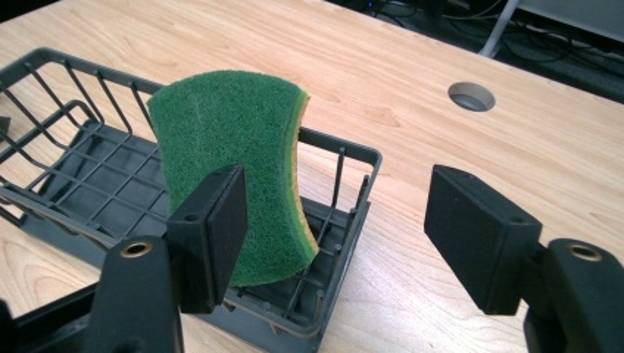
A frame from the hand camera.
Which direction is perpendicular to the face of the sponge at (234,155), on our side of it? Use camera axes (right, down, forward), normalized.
[-0.20, 0.04, -0.98]
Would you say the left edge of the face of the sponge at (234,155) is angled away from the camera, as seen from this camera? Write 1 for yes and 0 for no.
1
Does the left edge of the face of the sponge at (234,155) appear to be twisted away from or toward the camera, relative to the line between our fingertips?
away from the camera
